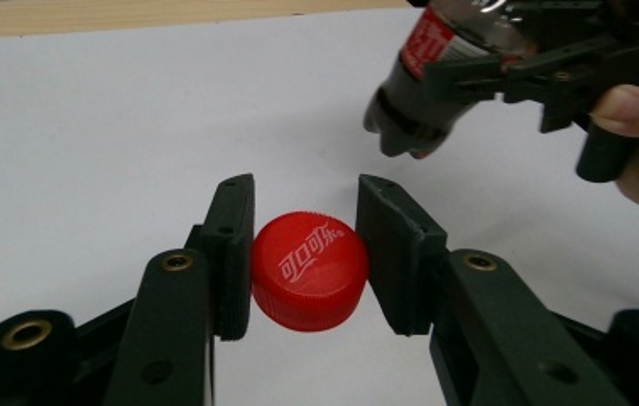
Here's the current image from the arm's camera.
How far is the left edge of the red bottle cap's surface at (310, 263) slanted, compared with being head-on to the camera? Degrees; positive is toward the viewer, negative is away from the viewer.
9

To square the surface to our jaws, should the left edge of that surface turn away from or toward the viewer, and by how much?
Turn it away from the viewer by 4 degrees

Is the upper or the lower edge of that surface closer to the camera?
Lower

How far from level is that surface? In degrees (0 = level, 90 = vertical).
10 degrees

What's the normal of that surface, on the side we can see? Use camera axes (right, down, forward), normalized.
x=0.16, y=-0.56, z=-0.82

